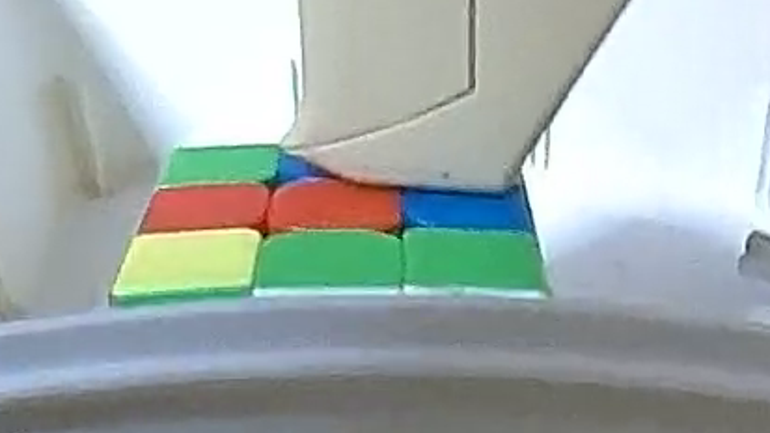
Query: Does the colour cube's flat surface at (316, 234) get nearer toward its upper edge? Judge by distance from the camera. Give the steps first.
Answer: Normal (right, down, forward): [0.00, -0.90, -0.43]
Result: no
